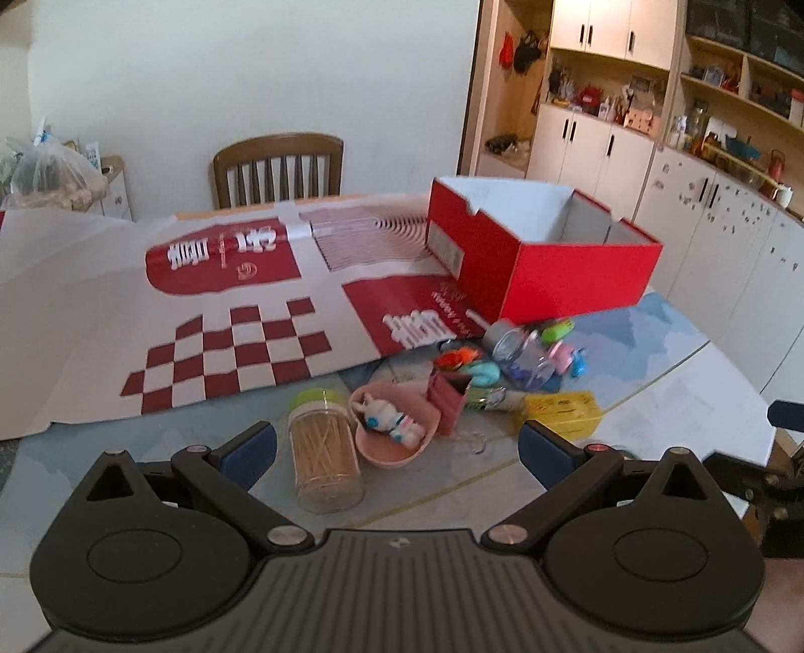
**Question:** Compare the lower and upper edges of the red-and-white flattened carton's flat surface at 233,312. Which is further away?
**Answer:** Upper.

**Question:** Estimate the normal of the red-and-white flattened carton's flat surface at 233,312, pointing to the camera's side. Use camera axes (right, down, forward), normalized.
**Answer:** (0.10, -0.77, -0.64)

